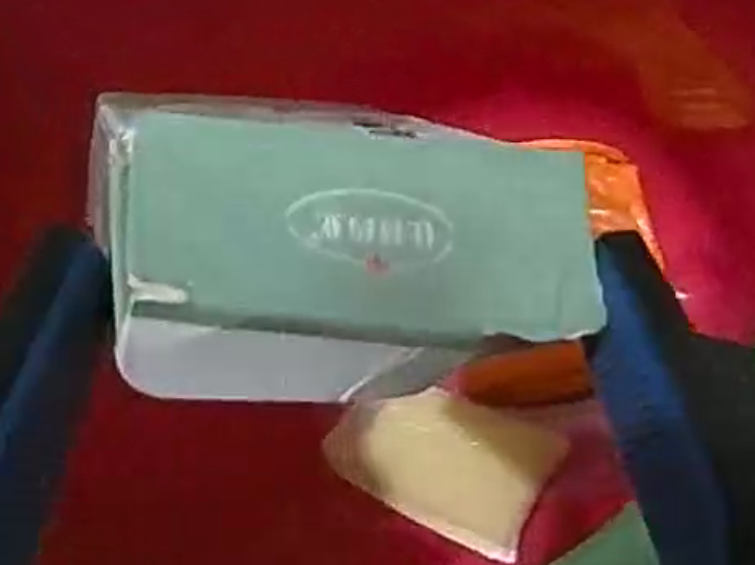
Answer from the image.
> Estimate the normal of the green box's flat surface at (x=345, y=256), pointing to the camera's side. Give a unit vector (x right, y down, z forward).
[0.29, -0.33, -0.90]
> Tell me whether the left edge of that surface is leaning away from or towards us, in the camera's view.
Towards us.
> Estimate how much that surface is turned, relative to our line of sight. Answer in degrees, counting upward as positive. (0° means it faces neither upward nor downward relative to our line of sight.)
21
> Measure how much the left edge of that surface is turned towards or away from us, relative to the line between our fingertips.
Towards us by 15 deg.
